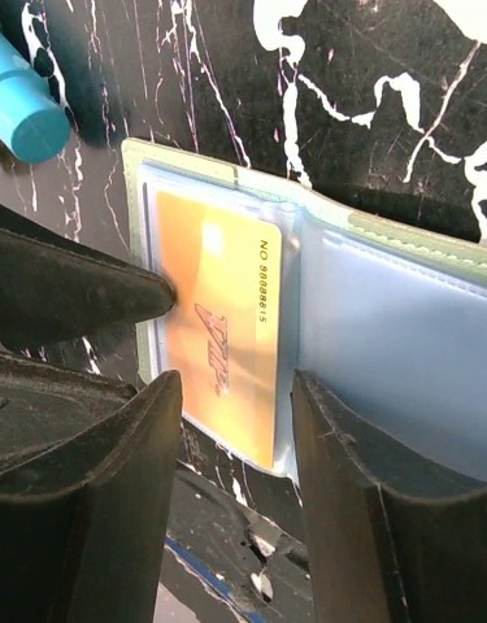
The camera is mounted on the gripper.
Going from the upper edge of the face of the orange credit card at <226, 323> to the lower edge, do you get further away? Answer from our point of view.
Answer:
Yes
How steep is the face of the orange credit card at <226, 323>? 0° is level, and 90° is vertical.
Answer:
2°
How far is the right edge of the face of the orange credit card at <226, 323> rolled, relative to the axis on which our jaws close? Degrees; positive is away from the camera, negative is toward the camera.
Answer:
-44
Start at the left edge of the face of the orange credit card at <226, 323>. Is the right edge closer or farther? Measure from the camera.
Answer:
Closer
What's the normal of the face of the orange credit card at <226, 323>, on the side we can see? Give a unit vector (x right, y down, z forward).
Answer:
(-0.70, 0.35, -0.63)
